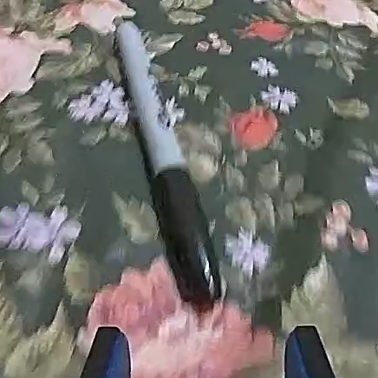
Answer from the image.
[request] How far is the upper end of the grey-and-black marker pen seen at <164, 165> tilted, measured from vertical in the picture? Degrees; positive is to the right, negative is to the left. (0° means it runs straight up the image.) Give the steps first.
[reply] Ends: upper <121, 21>; lower <208, 308>
Result: -17
